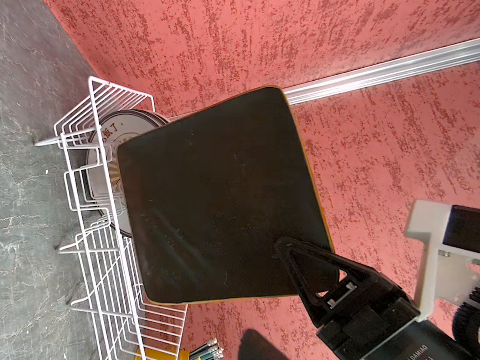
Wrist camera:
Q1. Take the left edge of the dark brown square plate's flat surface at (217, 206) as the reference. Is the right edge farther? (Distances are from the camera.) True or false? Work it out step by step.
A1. Normal (right, down, forward): [-0.13, 0.00, -0.99]
Result: False

